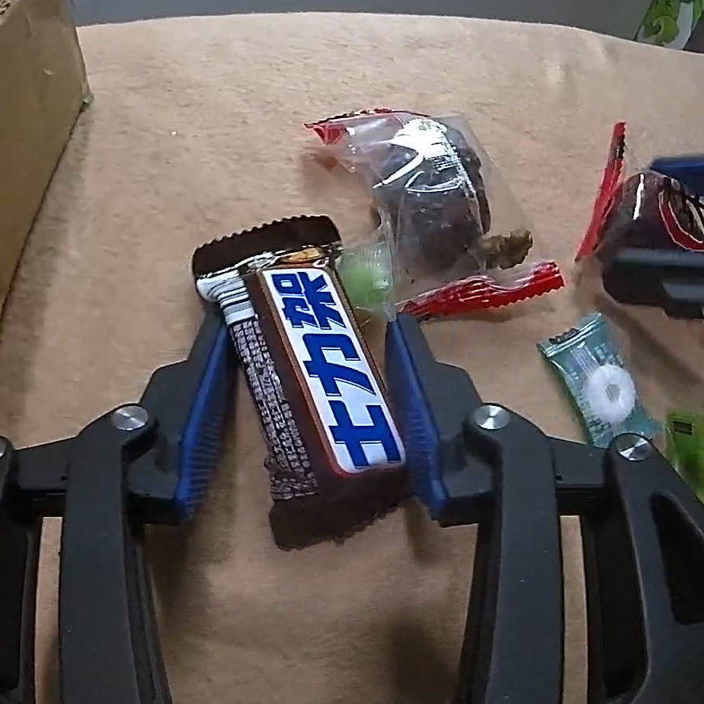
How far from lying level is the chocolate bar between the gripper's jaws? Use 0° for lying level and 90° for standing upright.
1 degree

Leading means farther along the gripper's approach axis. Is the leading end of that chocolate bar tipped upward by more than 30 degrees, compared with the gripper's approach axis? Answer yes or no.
Yes

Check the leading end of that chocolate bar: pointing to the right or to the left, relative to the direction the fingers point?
Left

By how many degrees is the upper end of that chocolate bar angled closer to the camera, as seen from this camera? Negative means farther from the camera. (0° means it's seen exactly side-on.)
-16

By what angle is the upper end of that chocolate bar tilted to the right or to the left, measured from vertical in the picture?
17 degrees left

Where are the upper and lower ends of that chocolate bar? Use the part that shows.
(265, 225) and (359, 533)

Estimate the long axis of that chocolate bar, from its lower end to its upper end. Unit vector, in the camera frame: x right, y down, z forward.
(-0.31, -0.91, 0.28)

